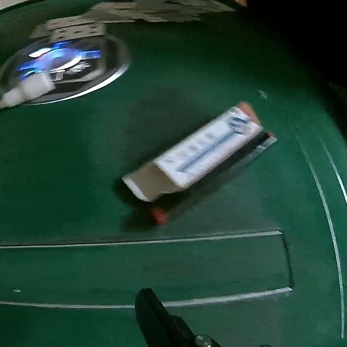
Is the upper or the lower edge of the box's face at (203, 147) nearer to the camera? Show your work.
Normal (right, down, forward): (0.13, -0.52, -0.84)
Result: The lower edge.
